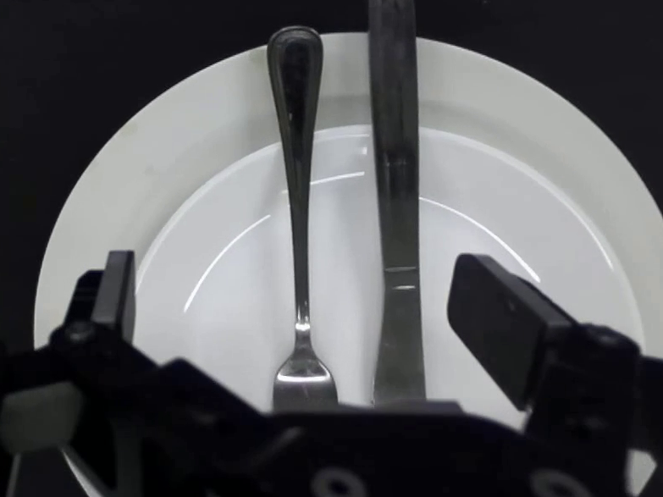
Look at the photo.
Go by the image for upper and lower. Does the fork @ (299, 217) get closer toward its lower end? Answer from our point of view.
No.

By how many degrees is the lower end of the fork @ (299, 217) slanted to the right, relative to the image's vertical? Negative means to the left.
1

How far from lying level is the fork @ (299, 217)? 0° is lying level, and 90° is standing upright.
6 deg.

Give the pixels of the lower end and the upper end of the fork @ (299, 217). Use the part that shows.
(304, 411) and (294, 26)

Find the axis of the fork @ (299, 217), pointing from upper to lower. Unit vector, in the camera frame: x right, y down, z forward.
x=0.00, y=0.93, z=0.38

